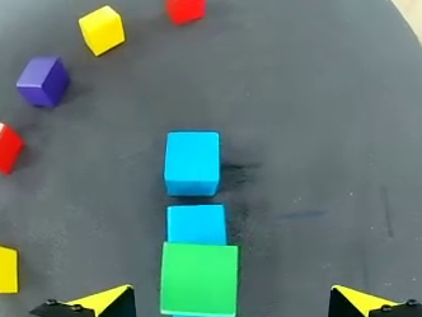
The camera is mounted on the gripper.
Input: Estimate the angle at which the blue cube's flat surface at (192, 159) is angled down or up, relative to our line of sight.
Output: Up by 23°.
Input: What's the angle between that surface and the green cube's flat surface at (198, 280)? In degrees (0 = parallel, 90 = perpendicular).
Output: 1°.
